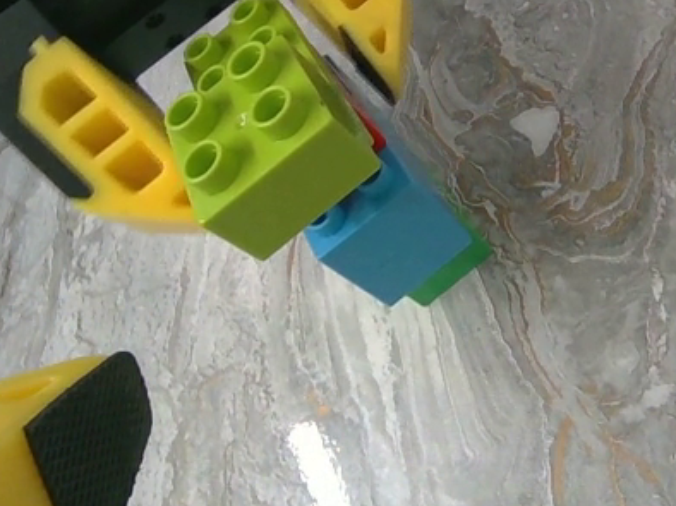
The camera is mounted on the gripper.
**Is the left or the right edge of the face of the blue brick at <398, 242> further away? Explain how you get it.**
Normal (right, down, forward): [0.33, 0.69, -0.64]
Result: Right.

